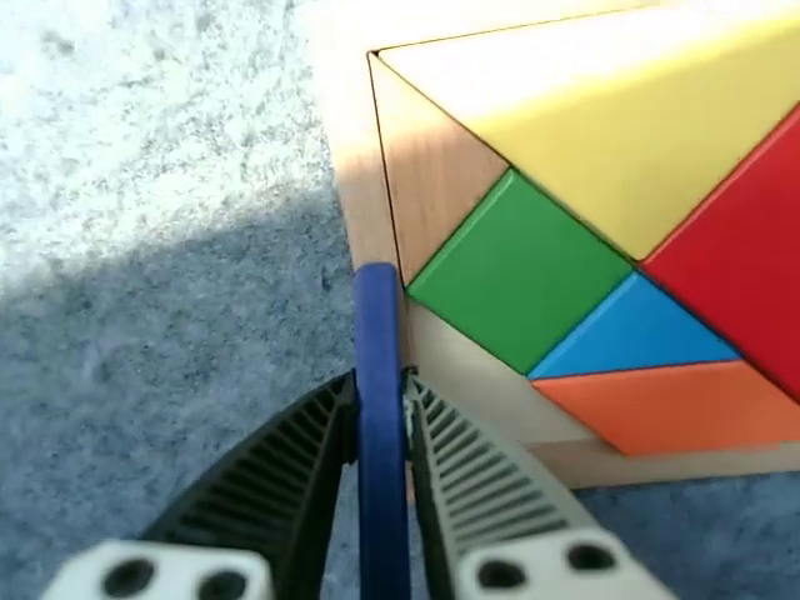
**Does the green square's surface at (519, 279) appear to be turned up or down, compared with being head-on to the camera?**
down

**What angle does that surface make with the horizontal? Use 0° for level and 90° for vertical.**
1 deg

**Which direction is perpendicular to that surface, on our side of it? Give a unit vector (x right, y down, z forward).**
(-0.04, 0.43, -0.90)

